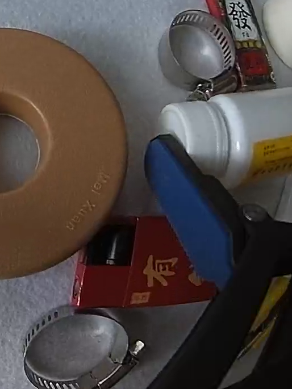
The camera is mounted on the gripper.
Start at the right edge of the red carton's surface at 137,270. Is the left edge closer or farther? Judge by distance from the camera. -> Closer.
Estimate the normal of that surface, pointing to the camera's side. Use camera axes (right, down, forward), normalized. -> (0.40, -0.02, -0.92)
